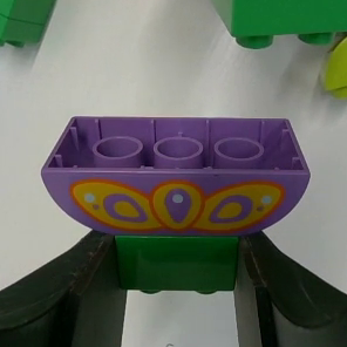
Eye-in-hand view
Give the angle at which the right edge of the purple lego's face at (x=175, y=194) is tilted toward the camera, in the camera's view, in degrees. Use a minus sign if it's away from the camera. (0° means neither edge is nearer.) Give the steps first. Normal (right, down, forward): (-0.05, 0.58, -0.81)
Result: 3
